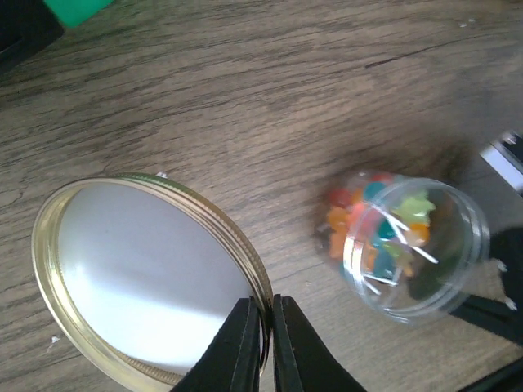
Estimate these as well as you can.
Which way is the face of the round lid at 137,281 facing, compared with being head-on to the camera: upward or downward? downward
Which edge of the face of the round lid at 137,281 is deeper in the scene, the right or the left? the left edge
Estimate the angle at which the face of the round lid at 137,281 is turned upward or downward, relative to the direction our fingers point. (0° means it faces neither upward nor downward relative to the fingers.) 4 degrees upward
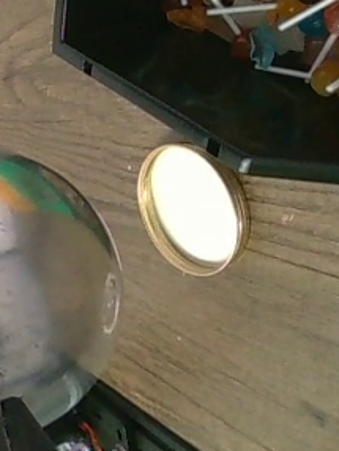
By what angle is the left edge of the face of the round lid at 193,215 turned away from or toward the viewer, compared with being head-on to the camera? 50 degrees away from the viewer
